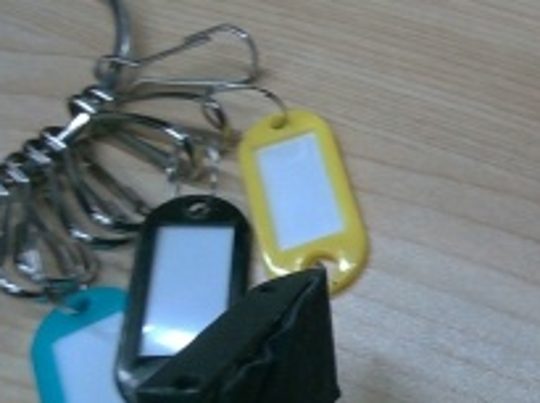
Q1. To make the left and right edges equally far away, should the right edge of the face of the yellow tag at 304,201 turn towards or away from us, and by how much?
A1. turn it away from us by 21 deg

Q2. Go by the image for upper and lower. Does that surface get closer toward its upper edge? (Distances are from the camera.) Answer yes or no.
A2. no

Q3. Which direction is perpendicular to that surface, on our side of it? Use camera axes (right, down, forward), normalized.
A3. (-0.35, -0.47, -0.81)

